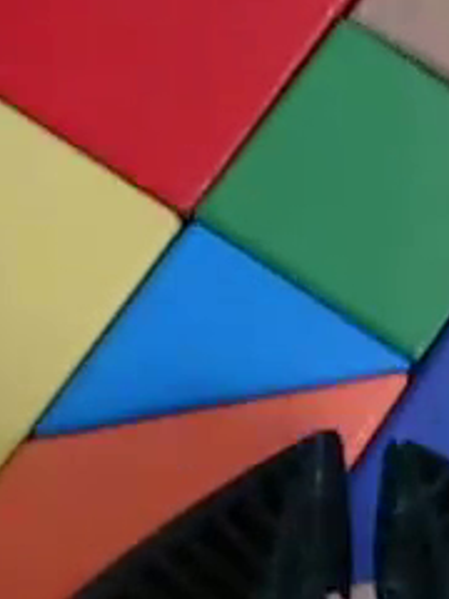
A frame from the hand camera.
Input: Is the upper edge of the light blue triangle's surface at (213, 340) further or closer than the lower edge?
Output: further
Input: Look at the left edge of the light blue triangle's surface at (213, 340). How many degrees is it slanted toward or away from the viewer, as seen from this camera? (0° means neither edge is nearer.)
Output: away by 7 degrees
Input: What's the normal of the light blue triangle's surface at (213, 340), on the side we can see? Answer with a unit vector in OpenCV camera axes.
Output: x=-0.11, y=-0.27, z=-0.96
